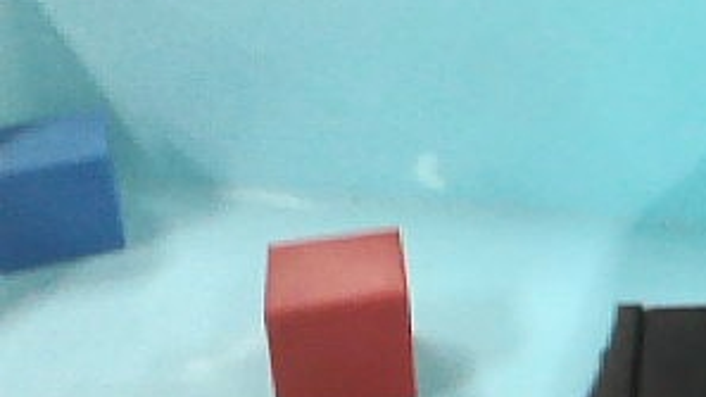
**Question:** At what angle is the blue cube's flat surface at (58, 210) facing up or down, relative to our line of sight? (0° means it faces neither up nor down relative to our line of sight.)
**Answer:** down by 27 degrees

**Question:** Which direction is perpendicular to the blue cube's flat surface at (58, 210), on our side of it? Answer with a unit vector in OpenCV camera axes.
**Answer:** x=0.19, y=0.45, z=-0.87

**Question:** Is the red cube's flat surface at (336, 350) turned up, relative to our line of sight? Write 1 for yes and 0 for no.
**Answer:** 0

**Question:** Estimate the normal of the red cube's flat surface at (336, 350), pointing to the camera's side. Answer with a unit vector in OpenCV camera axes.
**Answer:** x=0.11, y=0.48, z=-0.87

